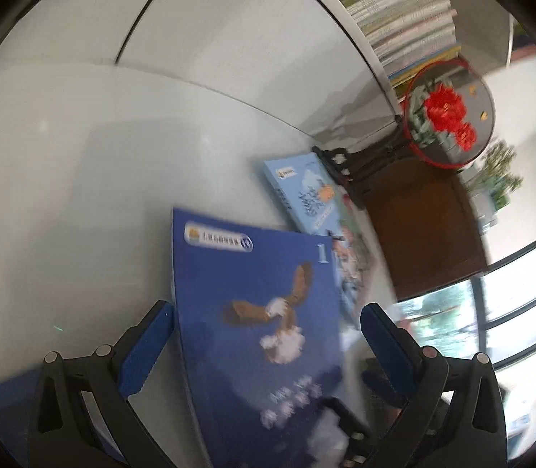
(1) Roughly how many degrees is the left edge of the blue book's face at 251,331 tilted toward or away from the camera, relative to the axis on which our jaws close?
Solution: Toward the camera by 41°.
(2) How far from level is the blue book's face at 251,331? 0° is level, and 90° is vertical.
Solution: 2°.
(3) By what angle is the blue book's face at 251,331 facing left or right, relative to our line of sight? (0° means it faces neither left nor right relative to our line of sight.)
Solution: Right by 38°.
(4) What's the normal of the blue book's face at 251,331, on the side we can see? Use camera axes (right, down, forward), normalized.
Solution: (0.67, -0.35, -0.65)
